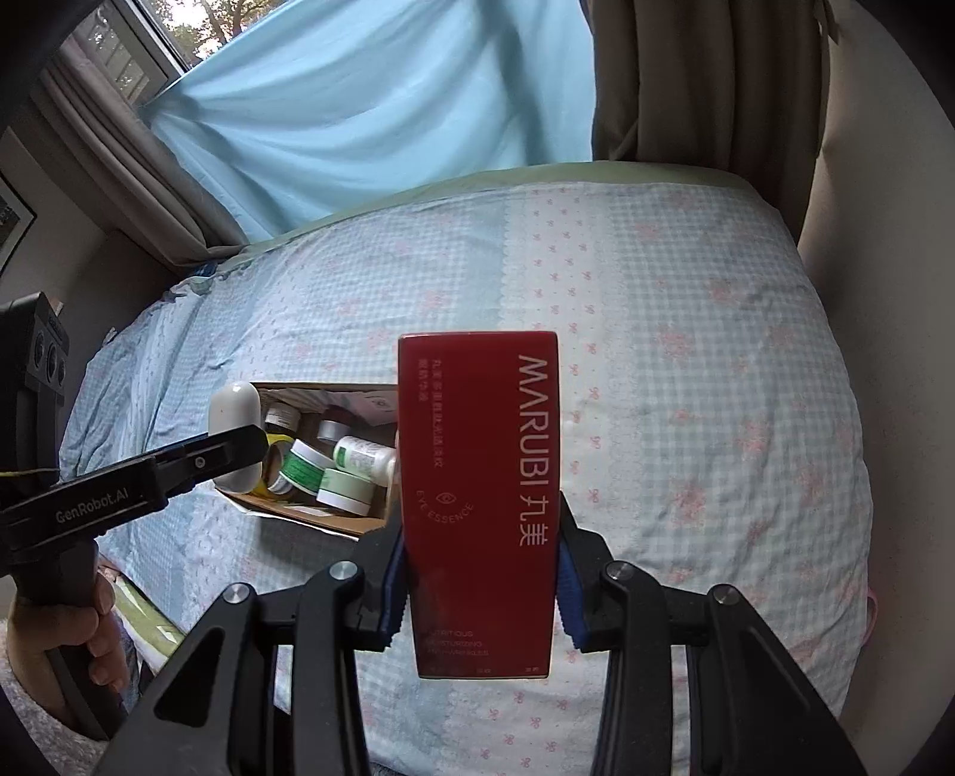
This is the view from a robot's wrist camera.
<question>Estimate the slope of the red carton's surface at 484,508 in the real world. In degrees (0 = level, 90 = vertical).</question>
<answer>29°</answer>
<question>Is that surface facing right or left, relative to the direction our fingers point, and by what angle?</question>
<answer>0°</answer>
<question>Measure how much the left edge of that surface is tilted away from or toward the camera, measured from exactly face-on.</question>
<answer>1° toward</answer>
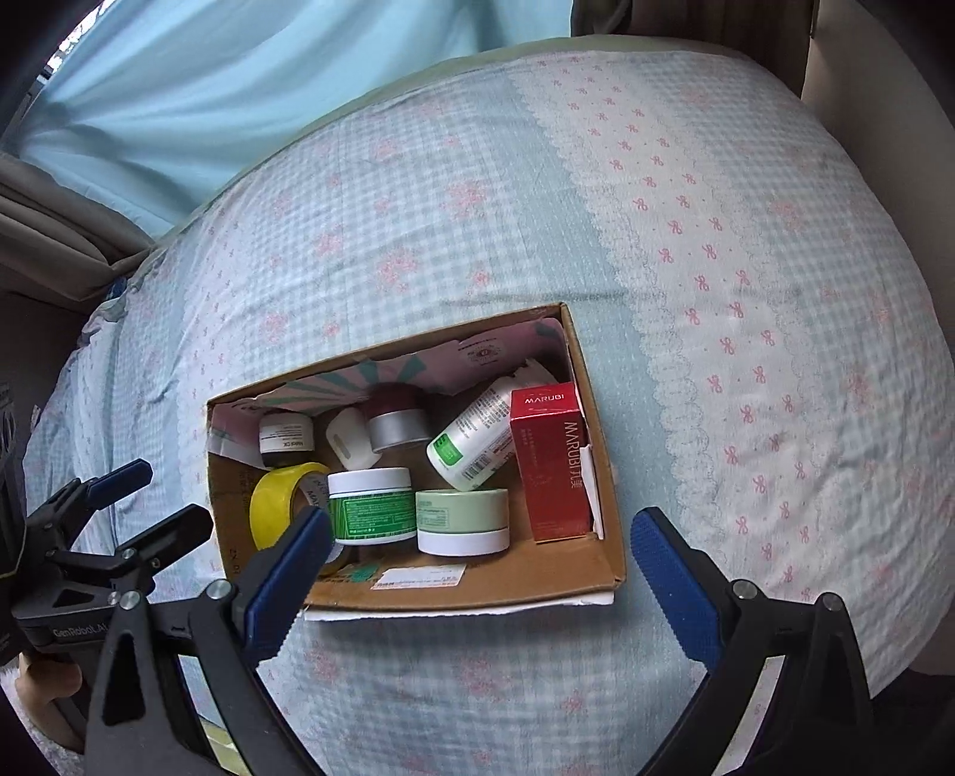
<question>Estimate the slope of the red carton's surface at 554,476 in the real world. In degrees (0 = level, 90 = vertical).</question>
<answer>35°</answer>
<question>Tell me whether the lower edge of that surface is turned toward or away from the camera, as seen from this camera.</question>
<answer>Away</answer>
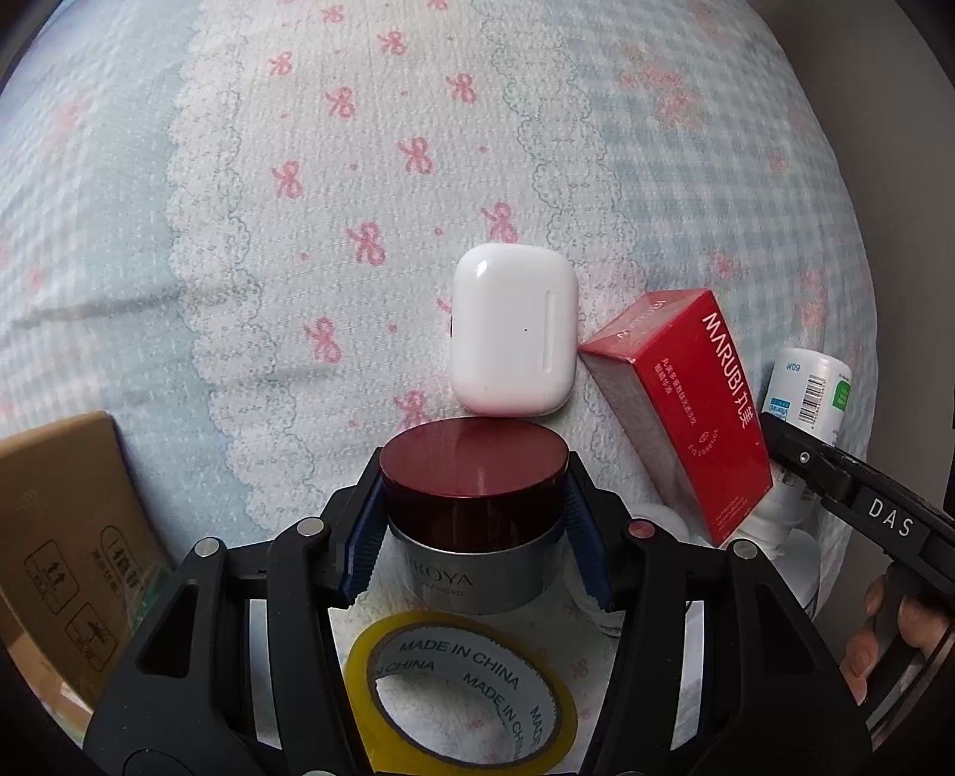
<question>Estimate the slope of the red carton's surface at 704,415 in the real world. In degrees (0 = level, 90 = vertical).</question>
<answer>3°</answer>
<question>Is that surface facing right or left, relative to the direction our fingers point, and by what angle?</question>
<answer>7° right</answer>
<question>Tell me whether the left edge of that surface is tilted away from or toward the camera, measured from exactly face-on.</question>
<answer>Toward</answer>
